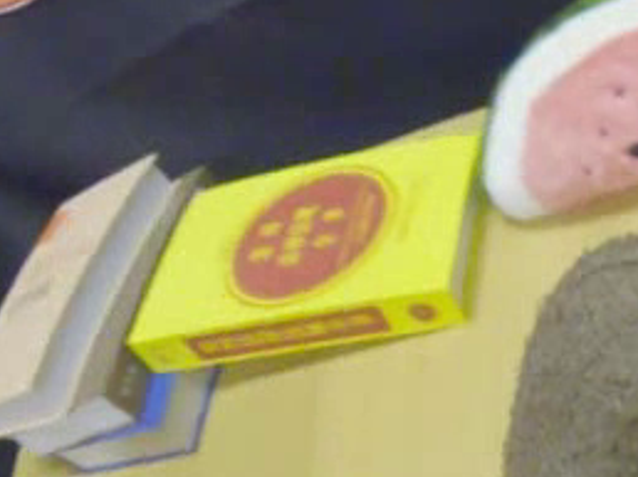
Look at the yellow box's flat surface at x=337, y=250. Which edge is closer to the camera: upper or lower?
lower
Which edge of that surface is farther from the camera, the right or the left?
left
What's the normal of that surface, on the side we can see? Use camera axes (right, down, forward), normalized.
[-0.42, -0.68, -0.60]
